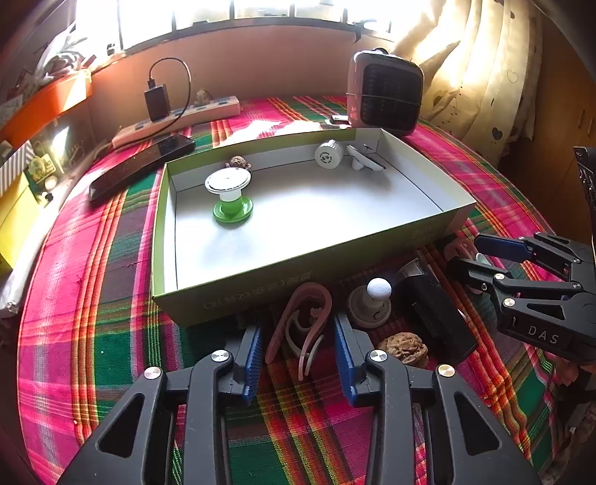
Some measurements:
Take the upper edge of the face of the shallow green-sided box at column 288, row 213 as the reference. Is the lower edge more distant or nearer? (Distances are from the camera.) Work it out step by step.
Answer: Normal (right, down, forward): (0.03, -0.65, -0.76)
Result: nearer
